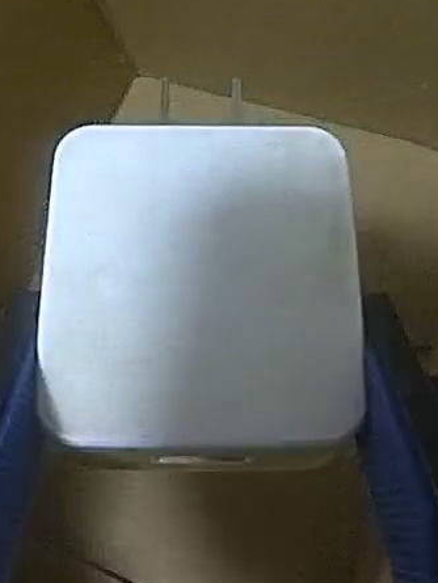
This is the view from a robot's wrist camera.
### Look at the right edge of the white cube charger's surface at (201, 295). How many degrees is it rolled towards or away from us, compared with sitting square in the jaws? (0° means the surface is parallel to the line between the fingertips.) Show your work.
Normal (right, down, forward): x=0.02, y=-0.23, z=-0.97
Line between the fingertips: x=1.00, y=0.00, z=0.03
Result: towards by 1 degree

